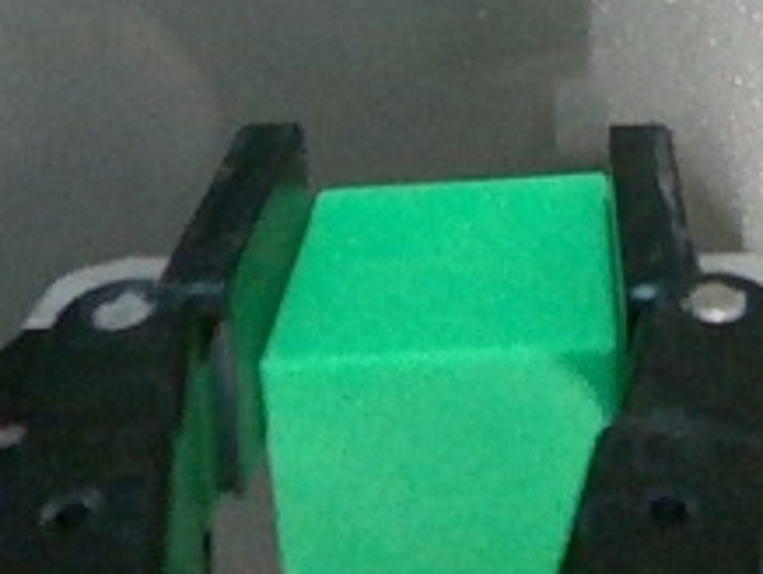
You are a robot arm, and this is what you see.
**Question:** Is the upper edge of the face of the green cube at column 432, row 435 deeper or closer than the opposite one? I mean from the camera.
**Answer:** closer

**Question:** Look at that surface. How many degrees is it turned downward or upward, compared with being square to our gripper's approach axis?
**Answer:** 7° down

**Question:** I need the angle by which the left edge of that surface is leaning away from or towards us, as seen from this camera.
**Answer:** 1° away

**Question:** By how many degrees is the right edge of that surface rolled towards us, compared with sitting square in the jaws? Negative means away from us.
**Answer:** -3

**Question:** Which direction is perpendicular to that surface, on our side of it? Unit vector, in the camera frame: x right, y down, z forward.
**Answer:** (-0.06, 0.55, -0.83)

